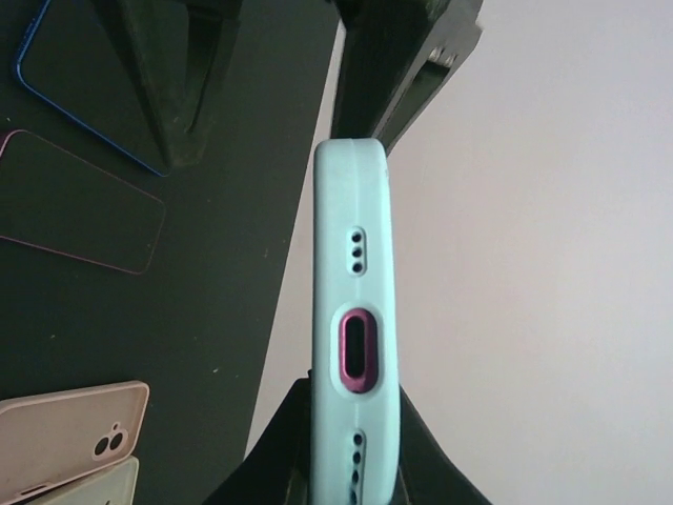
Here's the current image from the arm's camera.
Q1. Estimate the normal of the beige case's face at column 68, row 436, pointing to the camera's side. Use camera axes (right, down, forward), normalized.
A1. (0.93, 0.19, -0.32)

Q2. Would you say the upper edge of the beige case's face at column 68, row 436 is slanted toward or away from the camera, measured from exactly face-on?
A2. Toward the camera

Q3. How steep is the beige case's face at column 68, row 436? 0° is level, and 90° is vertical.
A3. 0°

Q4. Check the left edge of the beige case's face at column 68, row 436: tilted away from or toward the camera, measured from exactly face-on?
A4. Toward the camera

